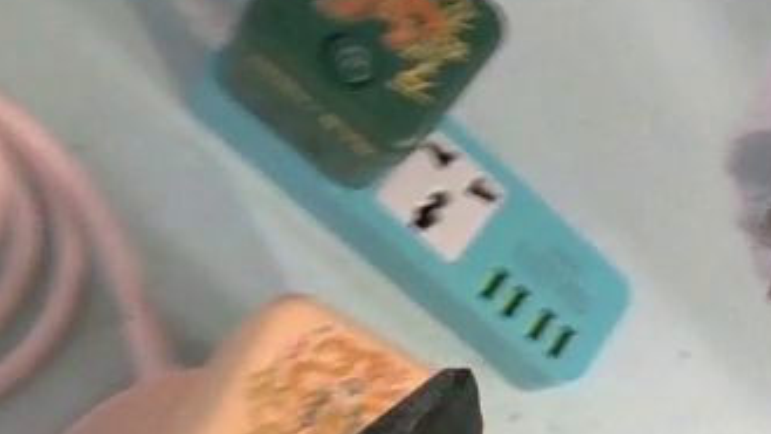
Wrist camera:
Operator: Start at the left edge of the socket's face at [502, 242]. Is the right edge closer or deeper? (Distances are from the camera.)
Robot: Deeper.
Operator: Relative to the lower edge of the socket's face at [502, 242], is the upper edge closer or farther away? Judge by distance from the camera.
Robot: Farther away.
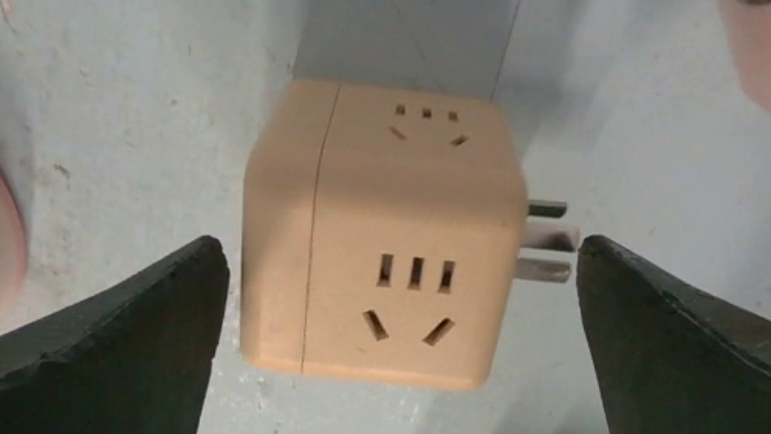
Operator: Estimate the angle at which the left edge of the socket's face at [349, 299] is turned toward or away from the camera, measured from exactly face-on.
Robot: 4° away from the camera.
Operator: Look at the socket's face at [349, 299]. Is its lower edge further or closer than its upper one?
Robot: Further.
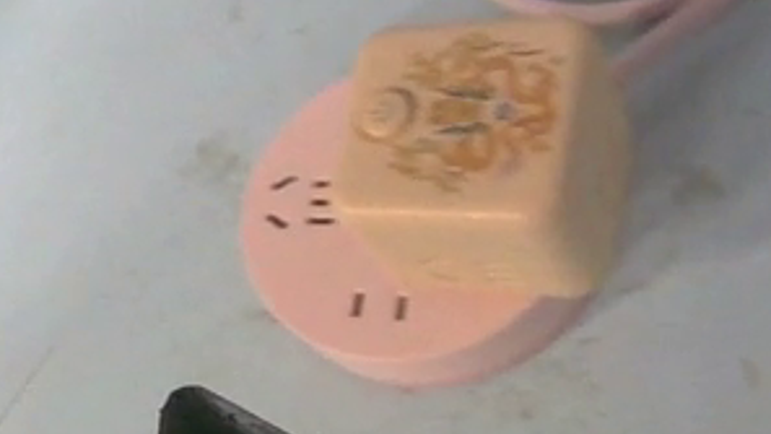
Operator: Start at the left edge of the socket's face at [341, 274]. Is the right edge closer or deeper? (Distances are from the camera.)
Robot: Closer.
